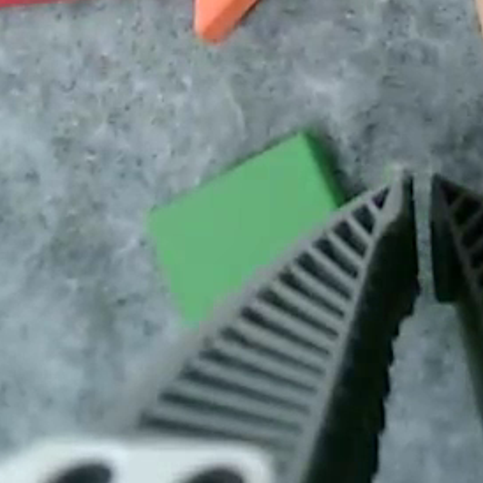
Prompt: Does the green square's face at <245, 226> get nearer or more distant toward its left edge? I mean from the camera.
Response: more distant

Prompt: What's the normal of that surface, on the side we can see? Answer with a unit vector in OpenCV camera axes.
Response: (-0.47, -0.03, -0.88)

